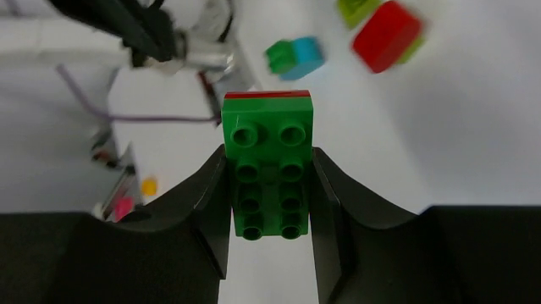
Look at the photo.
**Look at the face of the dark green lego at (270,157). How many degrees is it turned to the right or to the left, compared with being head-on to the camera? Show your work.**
Normal (right, down, forward): (-0.02, 0.59, -0.81)
Result: 1 deg to the left.

